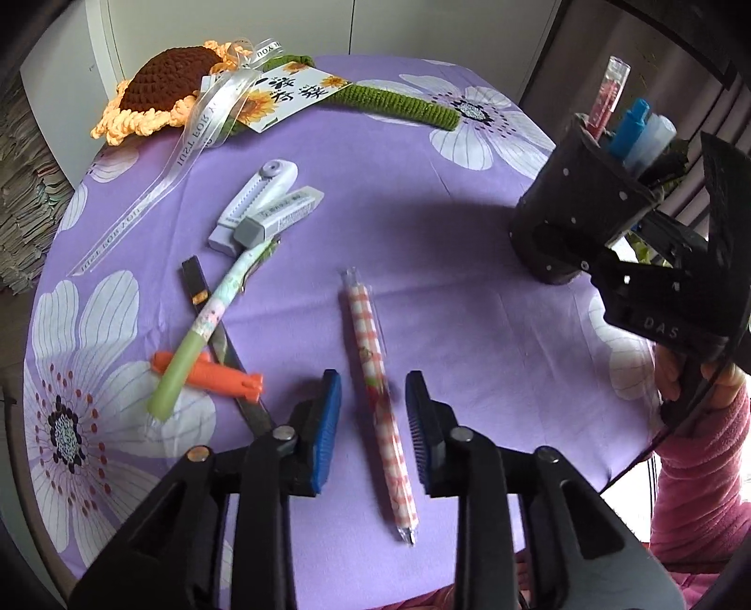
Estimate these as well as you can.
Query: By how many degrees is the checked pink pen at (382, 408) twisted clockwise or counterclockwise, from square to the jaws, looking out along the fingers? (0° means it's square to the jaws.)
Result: Counterclockwise by 15 degrees.
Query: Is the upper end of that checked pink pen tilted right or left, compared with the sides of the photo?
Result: Left.
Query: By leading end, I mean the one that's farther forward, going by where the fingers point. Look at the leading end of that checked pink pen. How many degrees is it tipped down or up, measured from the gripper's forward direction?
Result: Up by 51 degrees.
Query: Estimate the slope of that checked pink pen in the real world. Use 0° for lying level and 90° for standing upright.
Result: 0 degrees.
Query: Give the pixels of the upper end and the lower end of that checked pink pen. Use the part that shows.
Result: (353, 268) and (412, 545)
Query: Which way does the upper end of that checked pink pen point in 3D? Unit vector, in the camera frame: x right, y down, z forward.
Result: x=-0.20, y=-0.90, z=0.40
